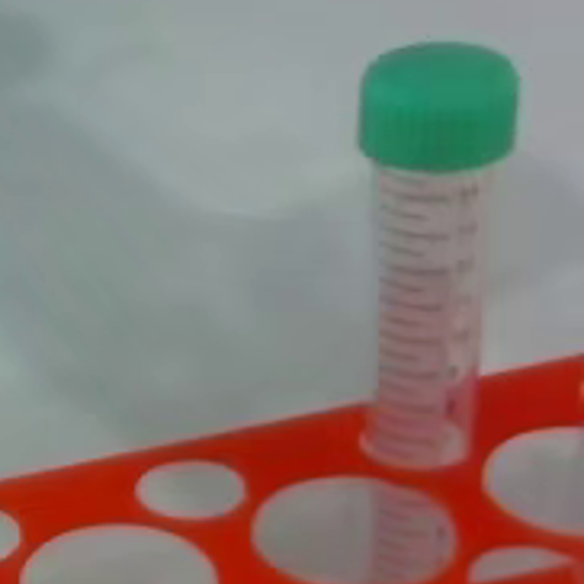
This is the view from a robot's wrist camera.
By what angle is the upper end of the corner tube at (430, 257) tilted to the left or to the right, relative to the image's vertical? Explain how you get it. Ends: upper (435, 43); lower (426, 468)
Result: To the right by 1 degree.
